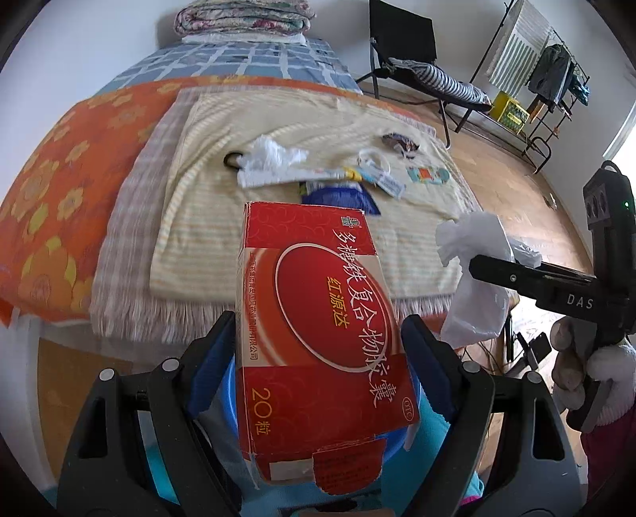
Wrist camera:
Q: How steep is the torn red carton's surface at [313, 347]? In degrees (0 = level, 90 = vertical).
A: 9 deg
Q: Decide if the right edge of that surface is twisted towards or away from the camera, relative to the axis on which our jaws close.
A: away
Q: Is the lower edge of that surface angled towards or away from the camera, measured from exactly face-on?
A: towards
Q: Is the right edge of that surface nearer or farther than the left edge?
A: farther
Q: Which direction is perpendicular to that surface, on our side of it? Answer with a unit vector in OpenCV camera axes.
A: x=0.25, y=-0.58, z=-0.78
